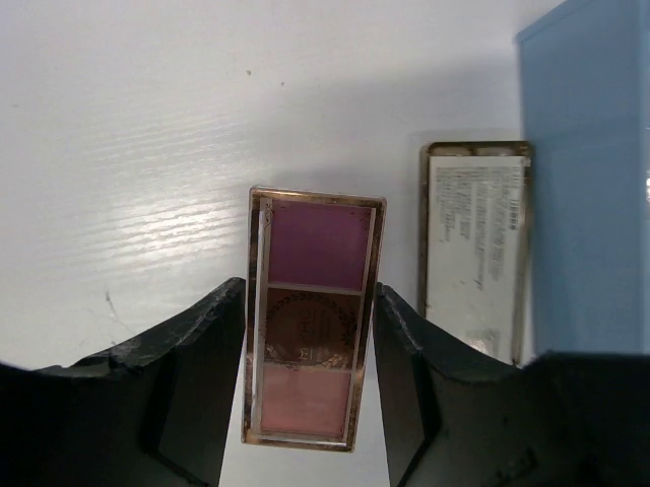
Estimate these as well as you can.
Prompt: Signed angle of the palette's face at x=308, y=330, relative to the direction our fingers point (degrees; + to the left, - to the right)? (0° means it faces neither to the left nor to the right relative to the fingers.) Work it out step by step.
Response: Normal (right, down, forward): x=0.03, y=0.24, z=-0.97
Fingers: x=0.01, y=-0.77, z=0.64
Result: -3

